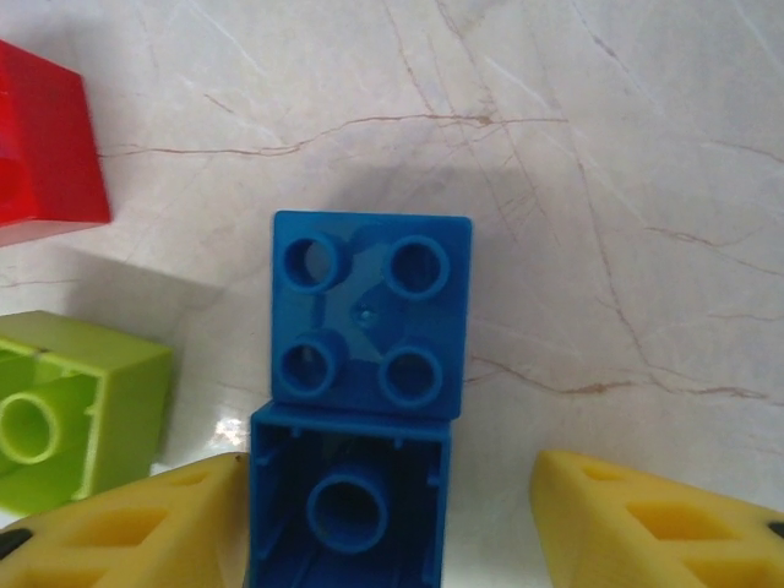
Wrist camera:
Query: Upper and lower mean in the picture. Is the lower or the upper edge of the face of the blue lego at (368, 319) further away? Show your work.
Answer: Normal (right, down, forward): x=-0.16, y=0.10, z=-0.98
Result: lower
